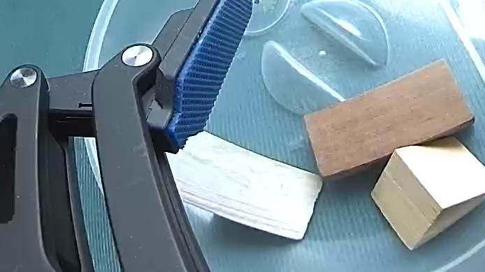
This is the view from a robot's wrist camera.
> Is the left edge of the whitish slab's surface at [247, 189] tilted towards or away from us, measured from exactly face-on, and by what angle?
16° towards us
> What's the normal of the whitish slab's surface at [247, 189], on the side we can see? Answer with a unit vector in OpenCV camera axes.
(0.27, -0.18, -0.95)
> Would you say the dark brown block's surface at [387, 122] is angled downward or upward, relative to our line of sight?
upward
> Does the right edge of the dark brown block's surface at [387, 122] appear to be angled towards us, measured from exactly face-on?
yes
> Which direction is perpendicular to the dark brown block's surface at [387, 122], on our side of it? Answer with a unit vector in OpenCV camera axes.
(-0.48, -0.25, -0.84)
